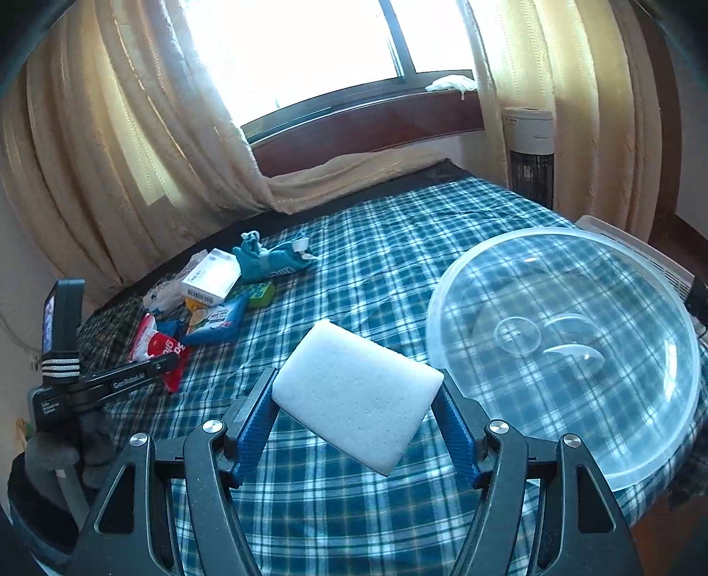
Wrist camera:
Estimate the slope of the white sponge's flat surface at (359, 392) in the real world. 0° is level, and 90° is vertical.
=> 22 degrees
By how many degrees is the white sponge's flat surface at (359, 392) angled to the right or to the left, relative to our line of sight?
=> To the left by 6 degrees
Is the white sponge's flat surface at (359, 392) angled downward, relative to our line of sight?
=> No
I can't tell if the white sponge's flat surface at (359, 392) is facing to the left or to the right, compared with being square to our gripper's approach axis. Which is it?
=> To the left
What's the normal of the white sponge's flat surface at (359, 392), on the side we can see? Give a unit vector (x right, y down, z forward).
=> (-0.12, -0.51, -0.85)
